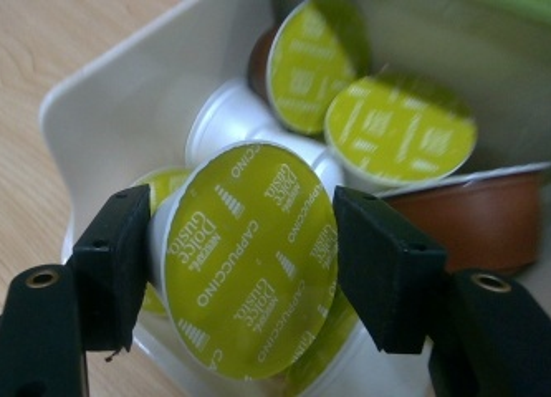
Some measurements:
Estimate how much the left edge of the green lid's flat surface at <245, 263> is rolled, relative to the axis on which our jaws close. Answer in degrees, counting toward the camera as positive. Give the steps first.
Normal (right, down, forward): [0.52, -0.04, -0.85]
Line between the fingertips: [0.98, 0.01, 0.20]
Result: 20
